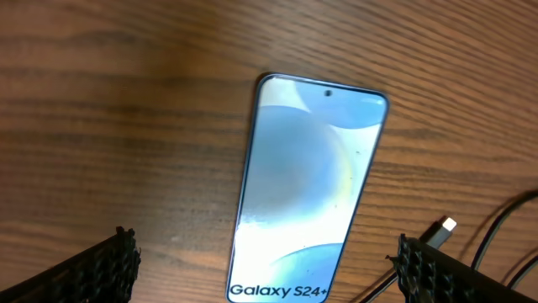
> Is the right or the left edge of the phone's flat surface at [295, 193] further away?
Right.
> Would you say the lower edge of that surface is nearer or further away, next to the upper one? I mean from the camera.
Further away.
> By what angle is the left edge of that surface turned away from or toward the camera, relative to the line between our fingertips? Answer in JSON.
{"direction": "toward", "degrees": 7}
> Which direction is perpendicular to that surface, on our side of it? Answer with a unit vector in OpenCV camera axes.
[0.11, 0.35, -0.93]
